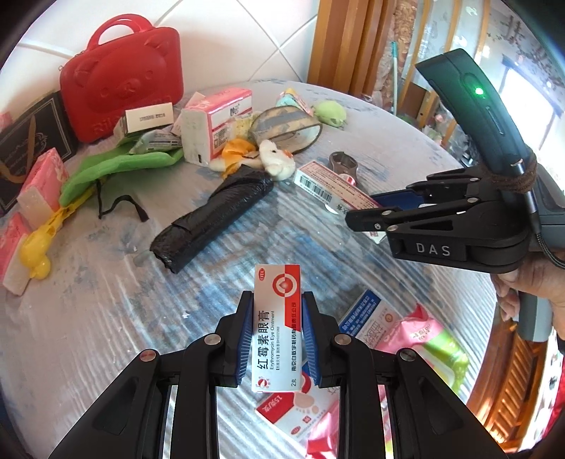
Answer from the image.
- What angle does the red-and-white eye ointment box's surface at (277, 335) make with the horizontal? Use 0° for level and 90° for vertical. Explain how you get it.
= Normal (right, down, forward): x=0.05, y=-0.44, z=-0.89
Up: x=0.11, y=-0.63, z=-0.77
Result: 13 degrees.
